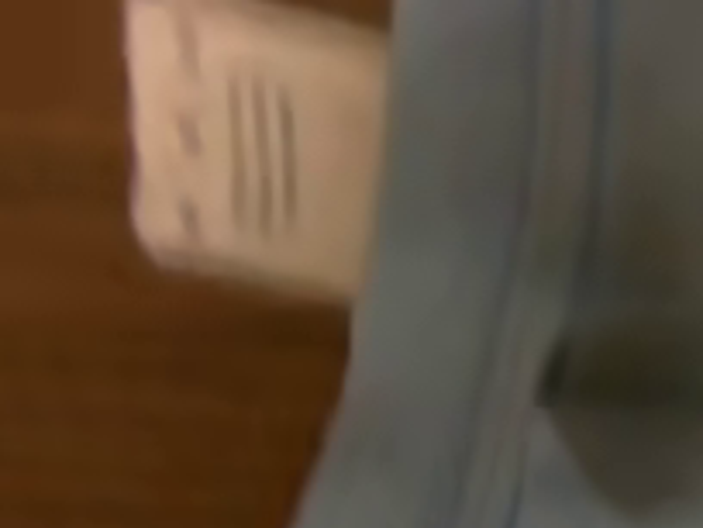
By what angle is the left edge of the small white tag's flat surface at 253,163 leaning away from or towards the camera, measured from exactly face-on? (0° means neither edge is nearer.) 25 deg away from the camera.
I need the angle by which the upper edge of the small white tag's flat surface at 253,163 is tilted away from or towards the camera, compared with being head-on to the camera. 4 deg towards the camera.
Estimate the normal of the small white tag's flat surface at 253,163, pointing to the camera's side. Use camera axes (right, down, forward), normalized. x=-0.37, y=0.13, z=-0.92
